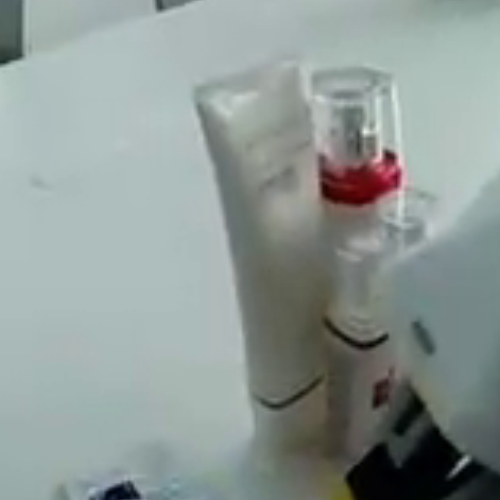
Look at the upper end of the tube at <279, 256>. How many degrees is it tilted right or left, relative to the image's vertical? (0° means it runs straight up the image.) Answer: left by 6 deg
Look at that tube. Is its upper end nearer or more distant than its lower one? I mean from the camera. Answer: nearer
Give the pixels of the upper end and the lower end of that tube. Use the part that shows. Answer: <250, 67> and <292, 447>
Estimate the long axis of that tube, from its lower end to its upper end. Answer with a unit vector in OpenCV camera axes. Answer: (-0.12, -0.88, -0.46)
